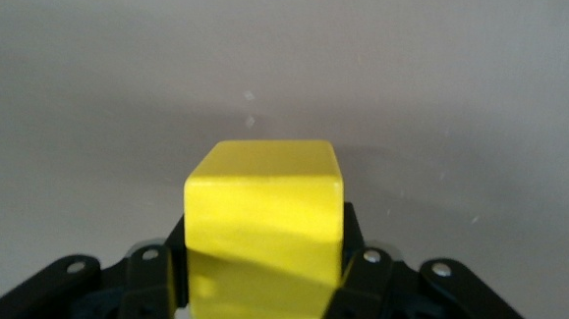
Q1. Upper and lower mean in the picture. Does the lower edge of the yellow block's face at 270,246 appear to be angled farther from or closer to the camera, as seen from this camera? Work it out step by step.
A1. Normal (right, down, forward): [-0.04, 0.20, -0.98]
Result: Farther

